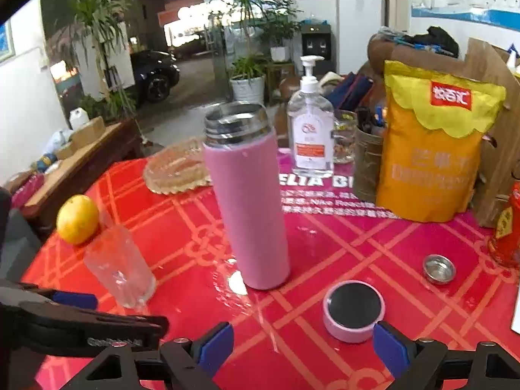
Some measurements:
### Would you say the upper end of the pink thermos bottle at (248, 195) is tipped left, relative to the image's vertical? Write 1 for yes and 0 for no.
1

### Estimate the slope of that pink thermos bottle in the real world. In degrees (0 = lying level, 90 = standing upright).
88°

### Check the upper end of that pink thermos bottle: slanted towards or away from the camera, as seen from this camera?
Towards

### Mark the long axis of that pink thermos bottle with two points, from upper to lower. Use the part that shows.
(231, 102) and (269, 288)

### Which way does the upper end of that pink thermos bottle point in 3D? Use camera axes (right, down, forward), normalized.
x=-0.15, y=-0.82, z=-0.55

